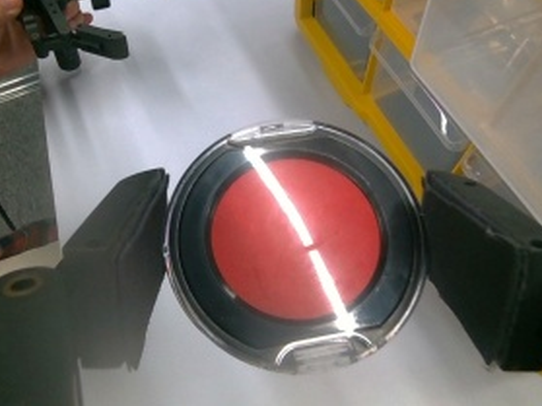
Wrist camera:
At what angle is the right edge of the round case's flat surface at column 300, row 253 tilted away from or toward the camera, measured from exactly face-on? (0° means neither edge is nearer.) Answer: Away by 6 degrees.
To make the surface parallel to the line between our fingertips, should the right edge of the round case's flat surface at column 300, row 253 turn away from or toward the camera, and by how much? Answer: Turn it away from the camera by 1 degree.
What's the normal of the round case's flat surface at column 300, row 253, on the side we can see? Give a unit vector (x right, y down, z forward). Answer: (0.03, -0.17, -0.99)
